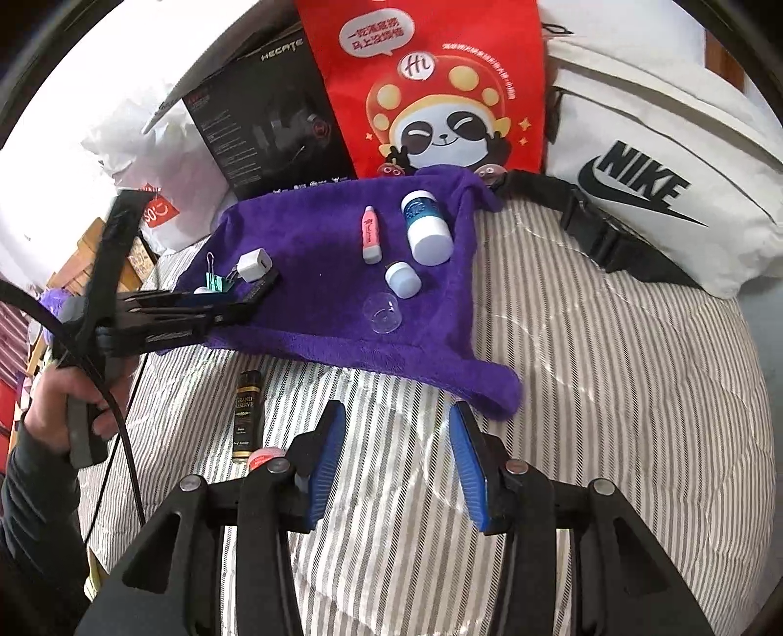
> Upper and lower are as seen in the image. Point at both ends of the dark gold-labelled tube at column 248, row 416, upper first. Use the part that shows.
column 252, row 369 and column 246, row 464
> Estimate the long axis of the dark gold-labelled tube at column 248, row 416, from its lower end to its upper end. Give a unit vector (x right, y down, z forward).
(-0.10, -0.81, 0.58)
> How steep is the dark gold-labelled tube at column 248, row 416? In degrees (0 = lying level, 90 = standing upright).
1 deg
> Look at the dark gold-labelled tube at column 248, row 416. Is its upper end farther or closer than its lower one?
farther
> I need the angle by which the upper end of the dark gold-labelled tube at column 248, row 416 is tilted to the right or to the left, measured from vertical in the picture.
4 deg right
